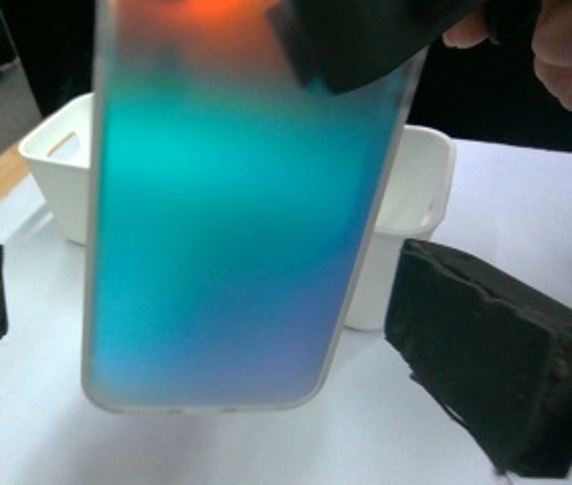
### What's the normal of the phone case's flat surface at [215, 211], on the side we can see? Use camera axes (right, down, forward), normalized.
[0.31, 0.42, -0.85]

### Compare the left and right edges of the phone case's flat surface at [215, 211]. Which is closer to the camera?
Left.

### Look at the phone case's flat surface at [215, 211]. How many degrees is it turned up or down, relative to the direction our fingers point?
8 degrees down.

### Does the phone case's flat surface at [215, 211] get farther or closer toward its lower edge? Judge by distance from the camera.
Farther.

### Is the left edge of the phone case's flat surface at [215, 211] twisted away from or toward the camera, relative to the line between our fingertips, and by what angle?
3 degrees toward.

